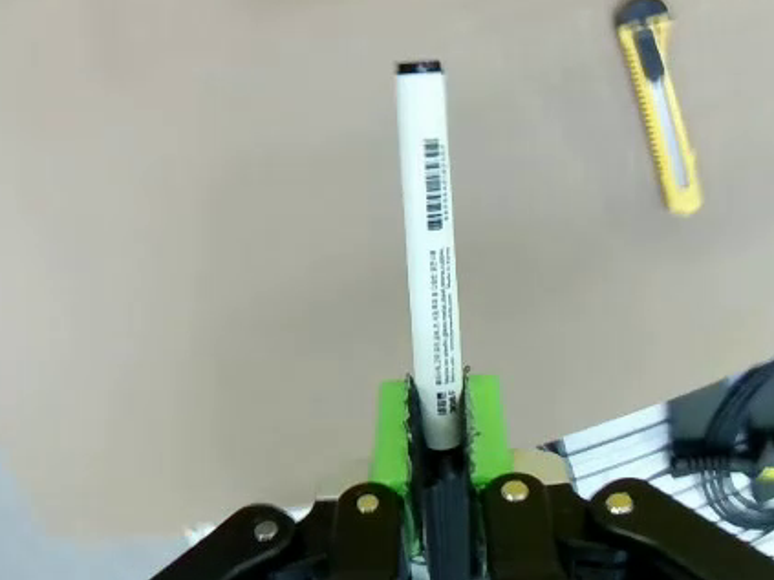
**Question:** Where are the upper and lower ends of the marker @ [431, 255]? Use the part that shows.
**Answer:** [414, 62] and [446, 449]

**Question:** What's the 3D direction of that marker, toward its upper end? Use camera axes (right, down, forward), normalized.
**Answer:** x=-0.09, y=-0.95, z=-0.28

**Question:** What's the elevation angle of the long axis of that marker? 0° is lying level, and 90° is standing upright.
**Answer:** 2 deg.

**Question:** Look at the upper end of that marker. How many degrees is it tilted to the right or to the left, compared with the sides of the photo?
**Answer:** To the left by 5 deg.

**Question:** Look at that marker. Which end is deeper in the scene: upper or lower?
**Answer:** The lower end.

